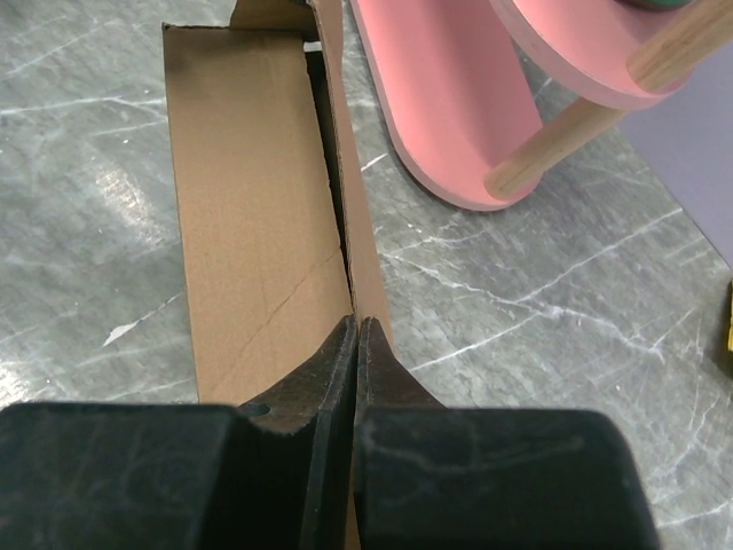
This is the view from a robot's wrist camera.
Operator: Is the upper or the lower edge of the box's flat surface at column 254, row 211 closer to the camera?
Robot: lower
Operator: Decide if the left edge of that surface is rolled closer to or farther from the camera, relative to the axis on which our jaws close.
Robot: closer
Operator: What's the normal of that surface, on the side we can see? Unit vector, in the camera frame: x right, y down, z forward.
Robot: x=0.16, y=-0.22, z=-0.96
